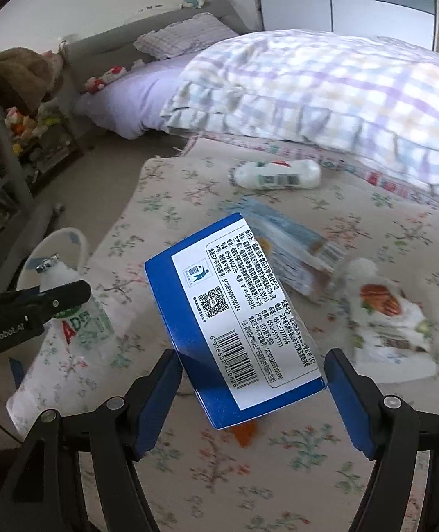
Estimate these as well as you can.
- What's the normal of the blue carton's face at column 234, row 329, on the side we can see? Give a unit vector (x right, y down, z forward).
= x=-0.30, y=-0.21, z=-0.93
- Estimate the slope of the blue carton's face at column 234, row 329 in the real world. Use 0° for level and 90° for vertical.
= 21°.
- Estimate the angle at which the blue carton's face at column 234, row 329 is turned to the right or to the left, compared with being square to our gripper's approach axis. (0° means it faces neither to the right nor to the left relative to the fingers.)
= 10° left.
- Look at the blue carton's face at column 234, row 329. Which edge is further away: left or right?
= Left.
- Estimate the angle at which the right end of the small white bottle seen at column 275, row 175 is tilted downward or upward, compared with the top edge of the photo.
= 2° up.
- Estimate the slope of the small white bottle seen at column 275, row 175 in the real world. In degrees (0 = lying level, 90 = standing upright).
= 1°.
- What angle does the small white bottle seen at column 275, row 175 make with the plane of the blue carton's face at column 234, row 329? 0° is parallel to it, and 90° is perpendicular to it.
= 1°.
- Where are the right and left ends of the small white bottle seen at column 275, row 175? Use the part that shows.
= column 321, row 175 and column 229, row 178
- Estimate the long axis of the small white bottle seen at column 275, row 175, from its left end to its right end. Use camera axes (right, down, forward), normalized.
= x=0.96, y=-0.02, z=-0.29
